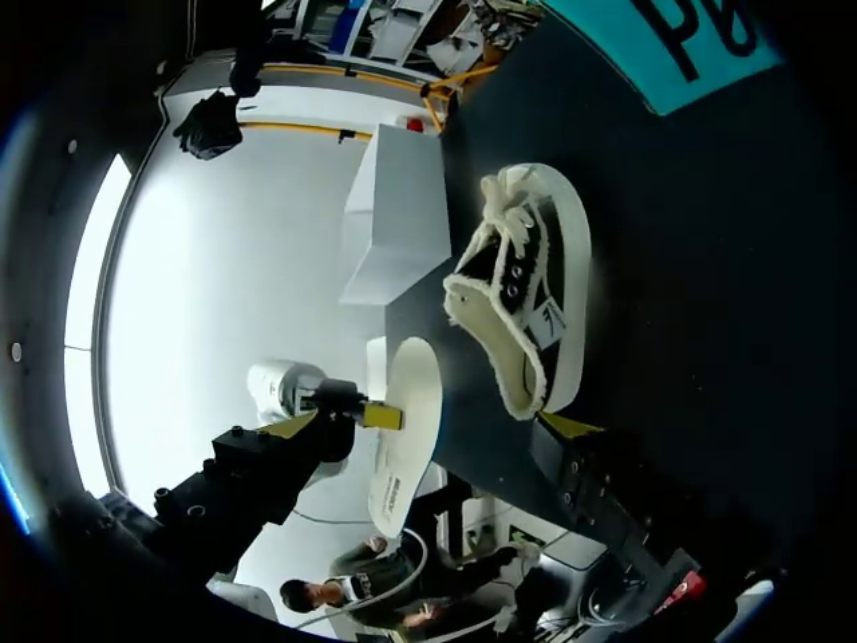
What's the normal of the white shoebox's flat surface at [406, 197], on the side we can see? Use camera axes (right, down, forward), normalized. x=0.44, y=-0.17, z=-0.88
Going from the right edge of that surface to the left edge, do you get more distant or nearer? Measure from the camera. Nearer
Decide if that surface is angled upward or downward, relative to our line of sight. Up
